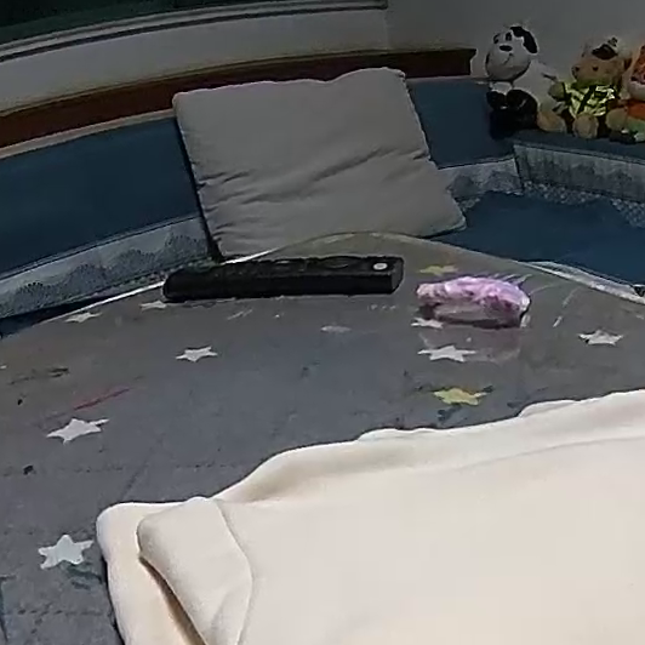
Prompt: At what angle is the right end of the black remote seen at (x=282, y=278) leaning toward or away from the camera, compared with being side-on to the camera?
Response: 20° toward

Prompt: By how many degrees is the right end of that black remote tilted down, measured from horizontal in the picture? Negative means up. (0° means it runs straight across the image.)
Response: -3

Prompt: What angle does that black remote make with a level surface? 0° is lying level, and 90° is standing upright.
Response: 1°

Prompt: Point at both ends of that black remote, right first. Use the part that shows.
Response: (x=403, y=274) and (x=162, y=287)

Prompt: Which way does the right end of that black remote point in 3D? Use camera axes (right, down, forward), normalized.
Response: x=0.96, y=-0.01, z=-0.30

